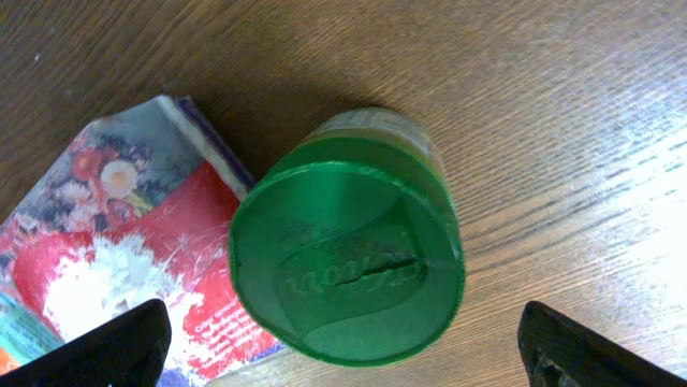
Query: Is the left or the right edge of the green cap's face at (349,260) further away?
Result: the left edge
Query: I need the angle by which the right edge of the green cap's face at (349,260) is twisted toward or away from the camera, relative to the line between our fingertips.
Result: toward the camera by 11 degrees
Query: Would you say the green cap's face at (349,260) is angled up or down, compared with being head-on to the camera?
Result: down
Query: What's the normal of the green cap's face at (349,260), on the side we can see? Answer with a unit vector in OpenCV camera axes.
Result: [-0.18, 0.37, -0.91]
